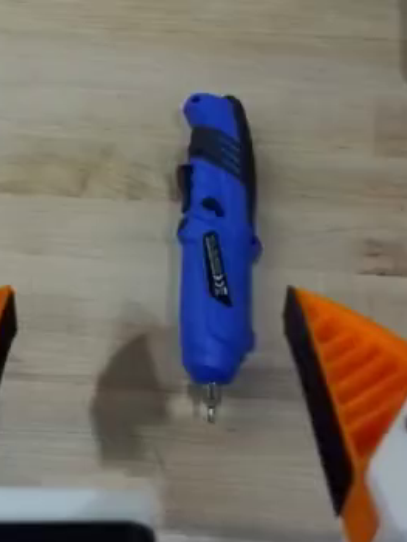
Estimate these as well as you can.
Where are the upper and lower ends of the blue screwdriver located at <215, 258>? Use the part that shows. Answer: <222, 93> and <209, 421>
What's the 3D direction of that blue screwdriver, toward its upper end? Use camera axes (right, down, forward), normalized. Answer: (0.05, -0.96, 0.26)
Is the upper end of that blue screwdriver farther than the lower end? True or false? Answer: True
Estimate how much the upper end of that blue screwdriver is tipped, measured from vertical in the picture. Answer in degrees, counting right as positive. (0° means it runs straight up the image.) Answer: 2
